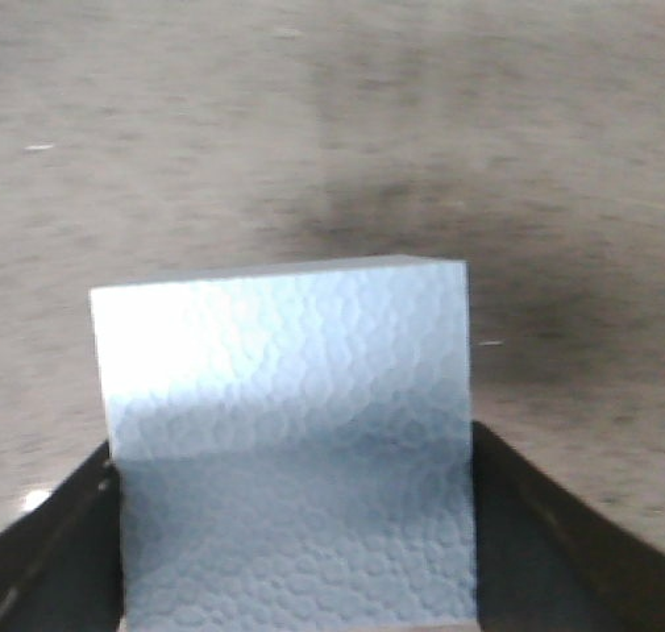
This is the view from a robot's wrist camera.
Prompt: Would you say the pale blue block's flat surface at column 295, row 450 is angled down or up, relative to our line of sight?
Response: down

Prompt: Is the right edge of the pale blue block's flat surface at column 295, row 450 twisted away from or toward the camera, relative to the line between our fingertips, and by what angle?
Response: 2 degrees away

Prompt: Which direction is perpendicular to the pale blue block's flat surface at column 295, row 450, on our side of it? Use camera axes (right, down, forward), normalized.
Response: x=0.08, y=0.09, z=-0.99

